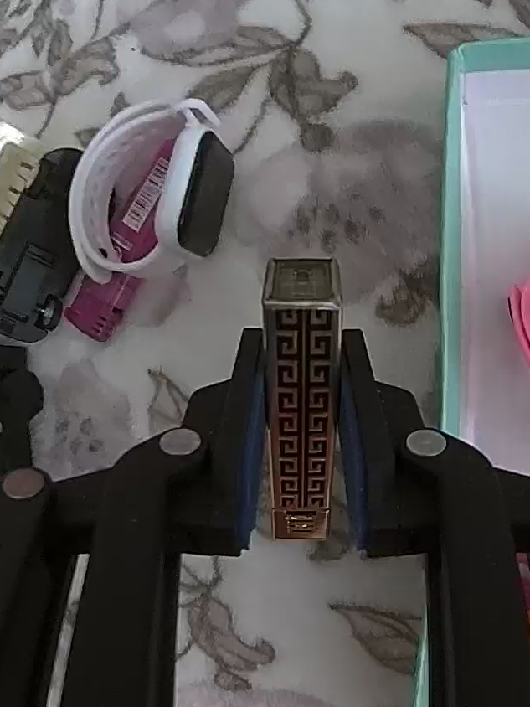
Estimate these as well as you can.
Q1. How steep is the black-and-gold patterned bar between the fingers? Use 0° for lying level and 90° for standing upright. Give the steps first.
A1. Ends: upper 302,258; lower 298,541
Axis, lower to upper (right, down, forward): x=-0.02, y=-0.86, z=-0.51
Up: x=-0.34, y=-0.02, z=-0.94
Result: 31 degrees

